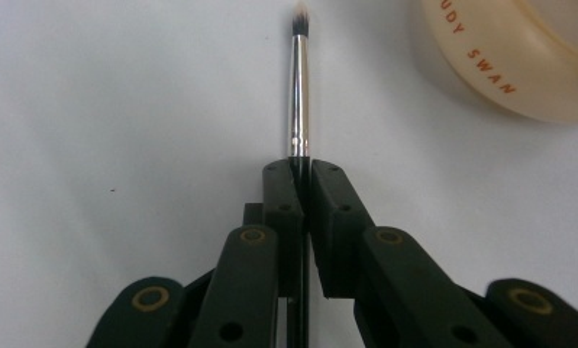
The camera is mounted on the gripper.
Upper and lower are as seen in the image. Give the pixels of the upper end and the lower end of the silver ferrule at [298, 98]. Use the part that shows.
[298, 35] and [298, 155]

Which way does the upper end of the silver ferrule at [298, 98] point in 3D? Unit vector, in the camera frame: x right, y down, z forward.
(0.00, -1.00, 0.00)

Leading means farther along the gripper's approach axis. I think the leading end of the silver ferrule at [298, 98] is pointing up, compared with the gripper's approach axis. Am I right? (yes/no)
yes

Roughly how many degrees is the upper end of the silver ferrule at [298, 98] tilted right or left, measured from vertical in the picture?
0°

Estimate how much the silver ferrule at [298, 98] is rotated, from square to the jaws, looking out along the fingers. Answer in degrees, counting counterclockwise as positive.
0

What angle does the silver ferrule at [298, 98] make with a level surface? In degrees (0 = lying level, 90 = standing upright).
2°

